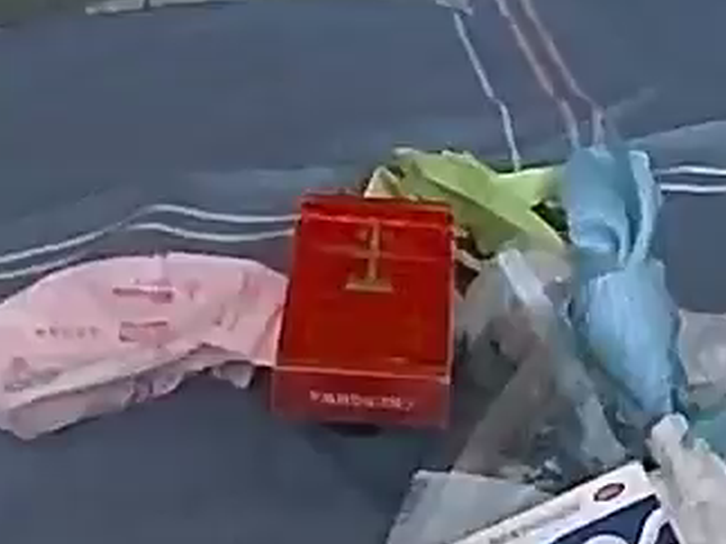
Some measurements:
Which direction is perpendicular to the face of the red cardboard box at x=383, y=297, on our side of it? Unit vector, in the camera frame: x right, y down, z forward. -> (0.03, -0.73, -0.68)
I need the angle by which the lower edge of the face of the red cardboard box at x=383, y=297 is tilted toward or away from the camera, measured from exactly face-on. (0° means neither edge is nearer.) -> toward by 46 degrees
